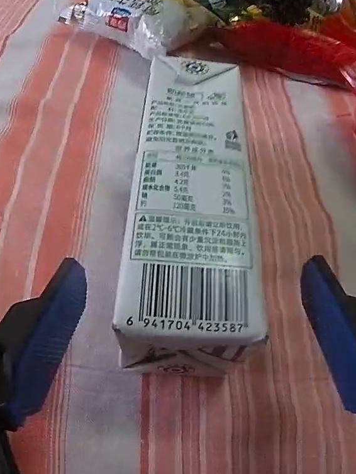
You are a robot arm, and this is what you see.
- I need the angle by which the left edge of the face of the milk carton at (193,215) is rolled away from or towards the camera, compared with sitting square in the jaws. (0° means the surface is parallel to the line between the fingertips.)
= Towards by 6 deg.
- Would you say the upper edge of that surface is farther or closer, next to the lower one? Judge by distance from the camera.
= Farther.
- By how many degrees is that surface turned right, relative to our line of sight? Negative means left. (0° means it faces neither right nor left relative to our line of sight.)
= 8
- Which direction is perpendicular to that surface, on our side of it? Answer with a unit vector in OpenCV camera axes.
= x=0.09, y=-0.50, z=-0.86
